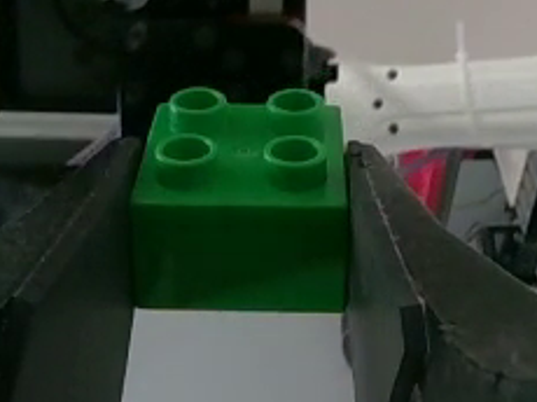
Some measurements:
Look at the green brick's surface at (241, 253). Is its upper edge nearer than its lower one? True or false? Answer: true
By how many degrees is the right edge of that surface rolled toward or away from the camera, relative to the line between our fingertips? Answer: 1° toward the camera
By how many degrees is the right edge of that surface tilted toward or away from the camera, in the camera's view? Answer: 5° toward the camera
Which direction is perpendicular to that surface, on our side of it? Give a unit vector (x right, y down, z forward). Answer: [-0.04, 0.48, -0.88]
